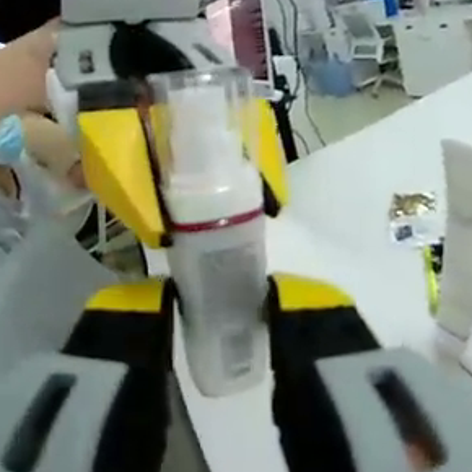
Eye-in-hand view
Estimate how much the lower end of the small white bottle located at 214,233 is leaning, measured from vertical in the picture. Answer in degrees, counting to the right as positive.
6
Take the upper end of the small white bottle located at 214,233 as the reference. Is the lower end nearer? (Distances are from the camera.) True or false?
False
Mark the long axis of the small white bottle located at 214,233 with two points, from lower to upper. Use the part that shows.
232,394 and 199,70
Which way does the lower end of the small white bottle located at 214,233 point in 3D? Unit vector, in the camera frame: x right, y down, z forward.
(0.06, 0.85, 0.52)
